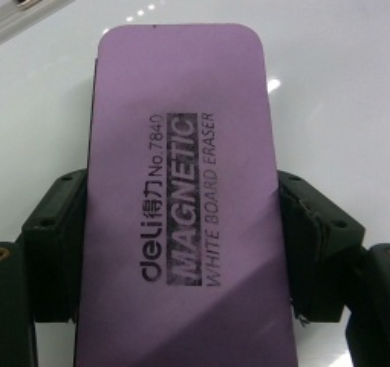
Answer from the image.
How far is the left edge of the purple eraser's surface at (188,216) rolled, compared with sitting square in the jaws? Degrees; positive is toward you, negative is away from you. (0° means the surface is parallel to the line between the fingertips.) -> -1
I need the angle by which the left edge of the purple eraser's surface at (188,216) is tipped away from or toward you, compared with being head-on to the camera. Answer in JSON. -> {"direction": "toward", "degrees": 6}
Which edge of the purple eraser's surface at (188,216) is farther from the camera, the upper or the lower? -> The upper edge.
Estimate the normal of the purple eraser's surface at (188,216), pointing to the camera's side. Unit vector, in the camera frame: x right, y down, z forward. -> [0.12, -0.30, -0.95]
